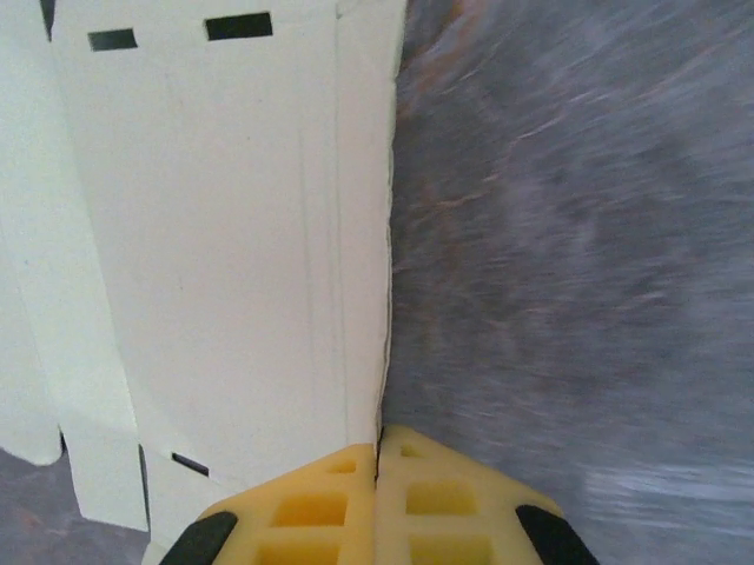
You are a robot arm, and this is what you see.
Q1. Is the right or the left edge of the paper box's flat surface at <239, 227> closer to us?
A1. The right edge.

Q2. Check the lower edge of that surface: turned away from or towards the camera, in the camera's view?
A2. Away from the camera.

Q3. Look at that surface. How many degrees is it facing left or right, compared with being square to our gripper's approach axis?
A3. 21 degrees left.

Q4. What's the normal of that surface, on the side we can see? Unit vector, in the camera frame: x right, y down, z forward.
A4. (-0.36, 0.23, -0.90)

